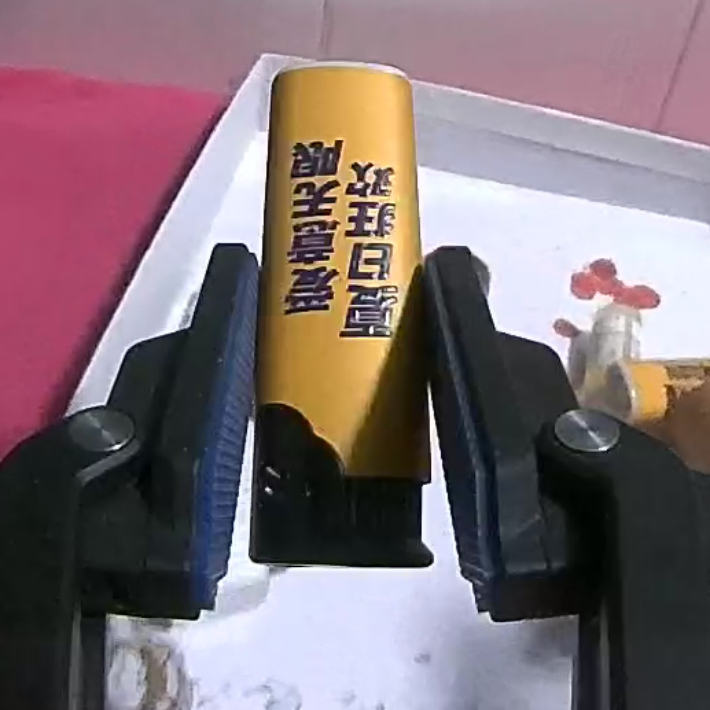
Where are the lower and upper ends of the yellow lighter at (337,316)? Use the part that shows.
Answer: (332,566) and (341,63)
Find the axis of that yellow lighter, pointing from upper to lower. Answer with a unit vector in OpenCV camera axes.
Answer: [-0.01, 0.97, -0.24]
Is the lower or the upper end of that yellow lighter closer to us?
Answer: Lower
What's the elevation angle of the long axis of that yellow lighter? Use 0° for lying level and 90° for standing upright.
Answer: 25 deg
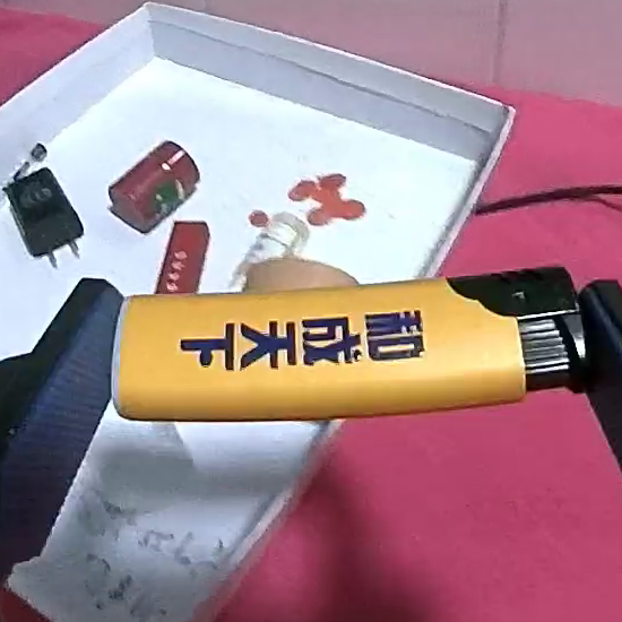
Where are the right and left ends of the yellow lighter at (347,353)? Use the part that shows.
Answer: (581,326) and (112,360)
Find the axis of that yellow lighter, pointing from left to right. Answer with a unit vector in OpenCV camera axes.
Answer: [1.00, -0.07, -0.05]
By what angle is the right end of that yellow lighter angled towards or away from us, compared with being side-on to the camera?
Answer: 0 deg
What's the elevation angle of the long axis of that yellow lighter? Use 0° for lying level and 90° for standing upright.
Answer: 0 deg
